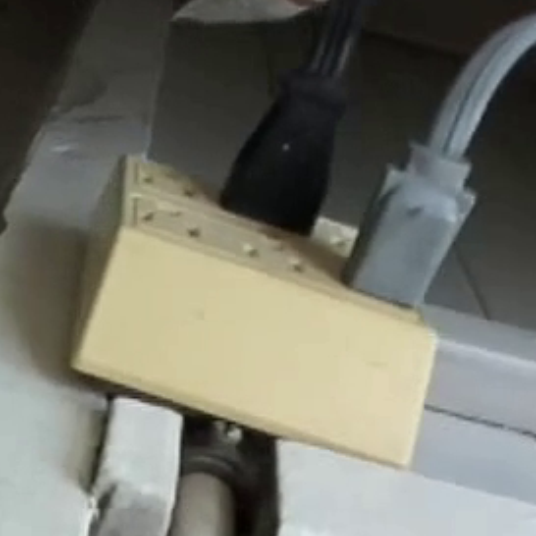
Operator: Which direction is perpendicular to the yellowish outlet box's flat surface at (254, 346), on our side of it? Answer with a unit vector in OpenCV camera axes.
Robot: (0.31, -0.36, -0.88)
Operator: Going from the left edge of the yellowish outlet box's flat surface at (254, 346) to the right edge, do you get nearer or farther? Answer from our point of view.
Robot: farther
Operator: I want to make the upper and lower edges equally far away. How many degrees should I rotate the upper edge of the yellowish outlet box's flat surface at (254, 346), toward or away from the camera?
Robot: turn it toward the camera by 19°
